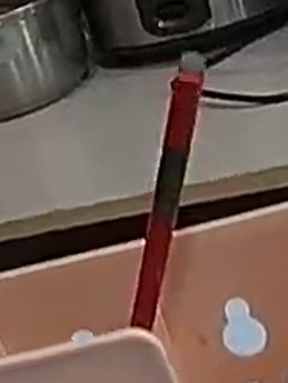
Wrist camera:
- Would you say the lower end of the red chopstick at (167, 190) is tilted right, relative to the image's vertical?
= no
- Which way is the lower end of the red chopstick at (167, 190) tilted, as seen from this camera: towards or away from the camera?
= away
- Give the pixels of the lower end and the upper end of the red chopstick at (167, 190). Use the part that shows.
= (140, 328) and (193, 53)
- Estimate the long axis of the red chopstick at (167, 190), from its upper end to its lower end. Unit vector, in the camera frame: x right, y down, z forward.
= (-0.16, 0.90, 0.41)
